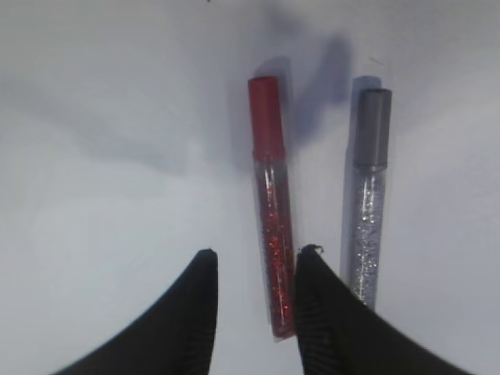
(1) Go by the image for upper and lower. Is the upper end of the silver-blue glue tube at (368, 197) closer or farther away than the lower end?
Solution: closer
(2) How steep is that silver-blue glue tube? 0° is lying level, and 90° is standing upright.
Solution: 0°
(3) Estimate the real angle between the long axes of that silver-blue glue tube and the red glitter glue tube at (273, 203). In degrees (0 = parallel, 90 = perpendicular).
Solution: 3°
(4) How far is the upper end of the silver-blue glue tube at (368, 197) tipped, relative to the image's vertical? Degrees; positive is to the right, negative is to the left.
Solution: 3
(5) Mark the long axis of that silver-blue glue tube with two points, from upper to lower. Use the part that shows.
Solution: (374, 89) and (363, 307)
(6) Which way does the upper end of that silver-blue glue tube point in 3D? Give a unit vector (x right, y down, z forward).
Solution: [-0.06, -0.92, -0.38]
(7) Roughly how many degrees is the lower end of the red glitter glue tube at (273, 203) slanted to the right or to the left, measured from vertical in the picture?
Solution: to the right by 5°
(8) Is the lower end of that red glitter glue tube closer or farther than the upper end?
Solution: farther
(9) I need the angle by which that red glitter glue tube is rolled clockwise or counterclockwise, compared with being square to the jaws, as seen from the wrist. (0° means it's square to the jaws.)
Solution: counterclockwise by 6°
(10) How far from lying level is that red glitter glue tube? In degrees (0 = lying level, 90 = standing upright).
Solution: 1°
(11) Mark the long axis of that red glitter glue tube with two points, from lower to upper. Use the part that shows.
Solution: (285, 338) and (263, 77)
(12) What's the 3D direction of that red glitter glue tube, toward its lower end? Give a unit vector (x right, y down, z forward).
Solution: [0.10, 0.93, 0.36]
